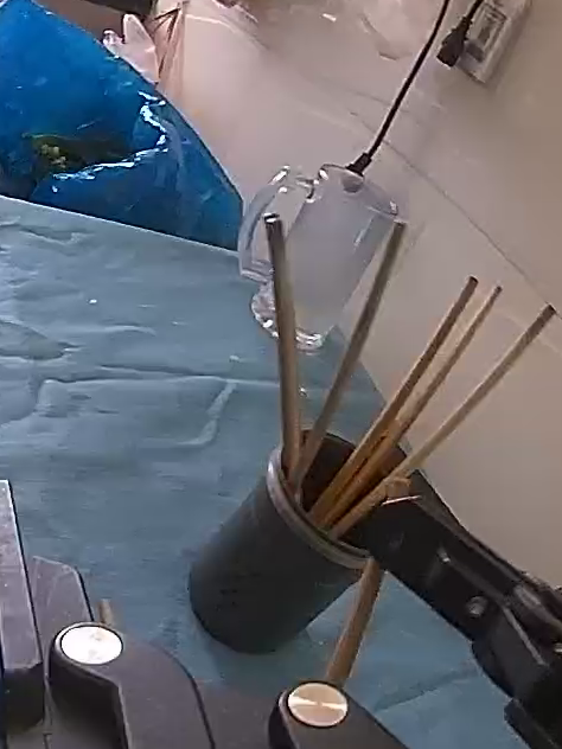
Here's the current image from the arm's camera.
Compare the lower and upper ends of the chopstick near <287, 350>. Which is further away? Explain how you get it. Ends: upper <273, 213>; lower <292, 488>
Axis, lower to upper (right, down, forward): [-0.07, -0.93, -0.36]
Result: the lower end
